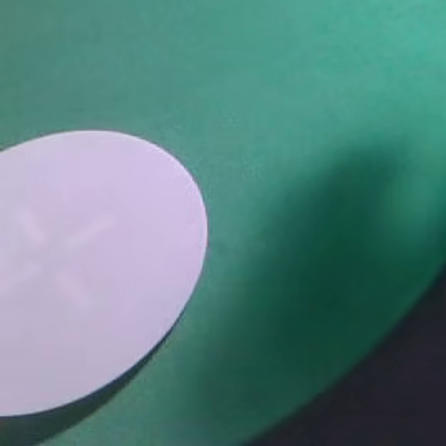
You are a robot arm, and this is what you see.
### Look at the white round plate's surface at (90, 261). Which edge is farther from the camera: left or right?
left

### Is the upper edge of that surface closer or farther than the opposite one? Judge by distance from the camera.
farther

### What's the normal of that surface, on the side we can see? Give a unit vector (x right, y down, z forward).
x=-0.26, y=-0.41, z=-0.88

